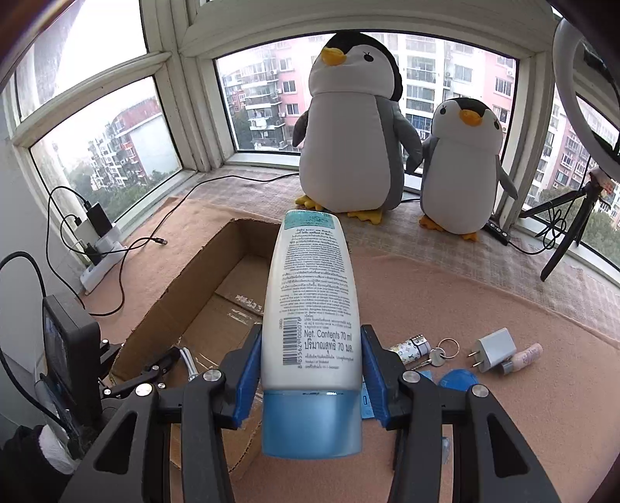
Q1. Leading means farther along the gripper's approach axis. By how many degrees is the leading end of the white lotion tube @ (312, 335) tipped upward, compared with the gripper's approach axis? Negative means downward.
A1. 42

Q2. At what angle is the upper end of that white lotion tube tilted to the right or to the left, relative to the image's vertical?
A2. right by 1 degree

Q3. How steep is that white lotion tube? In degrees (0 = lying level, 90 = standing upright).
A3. 8 degrees

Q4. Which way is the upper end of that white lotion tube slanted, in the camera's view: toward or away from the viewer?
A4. away

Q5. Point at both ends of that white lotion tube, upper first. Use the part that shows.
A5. (313, 210) and (310, 459)

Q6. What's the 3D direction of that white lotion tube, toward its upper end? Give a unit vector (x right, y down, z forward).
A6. x=0.02, y=-0.80, z=0.60

